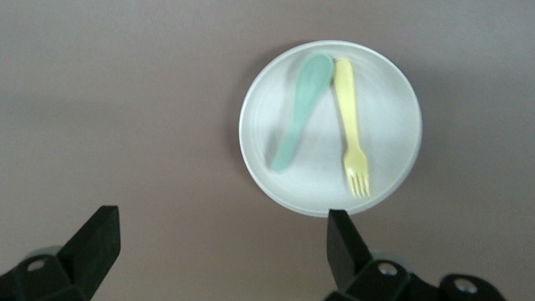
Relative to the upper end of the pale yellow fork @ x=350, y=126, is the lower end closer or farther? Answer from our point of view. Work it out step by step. Ends: lower x=361, y=197; upper x=341, y=58
Axis, upper to lower (right, down, forward): x=0.18, y=0.92, z=0.35
Result: farther
